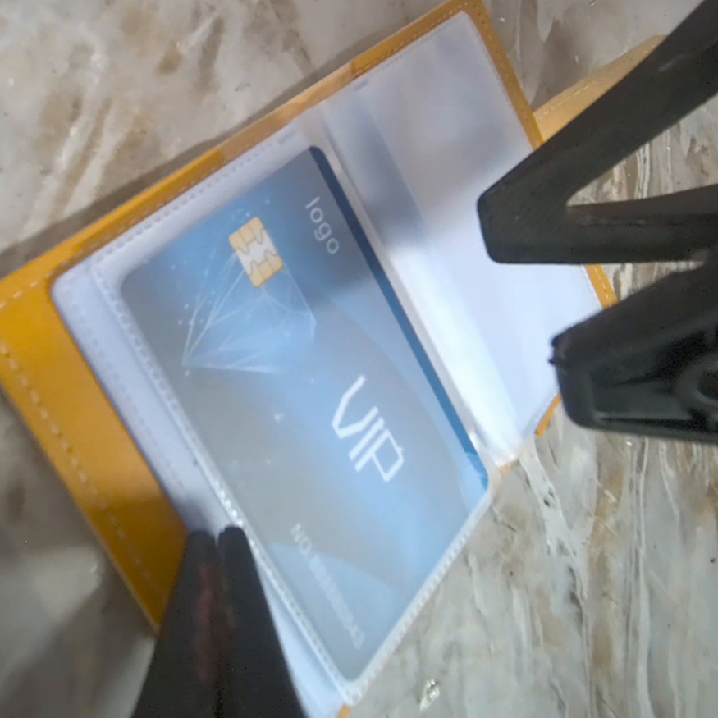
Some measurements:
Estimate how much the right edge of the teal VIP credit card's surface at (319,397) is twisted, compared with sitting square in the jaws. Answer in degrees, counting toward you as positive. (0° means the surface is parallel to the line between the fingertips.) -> -27
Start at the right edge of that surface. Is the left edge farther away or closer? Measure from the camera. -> Closer
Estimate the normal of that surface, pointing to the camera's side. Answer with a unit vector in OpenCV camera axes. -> (0.67, 0.01, -0.74)
